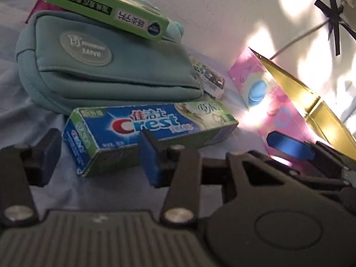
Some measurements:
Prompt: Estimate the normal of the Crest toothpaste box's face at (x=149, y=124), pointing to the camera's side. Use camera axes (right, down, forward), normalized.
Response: (0.54, -0.66, -0.52)

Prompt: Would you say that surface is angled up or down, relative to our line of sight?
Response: up

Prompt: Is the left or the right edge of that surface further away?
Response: right

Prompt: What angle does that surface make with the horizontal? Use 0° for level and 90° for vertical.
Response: 1 degree

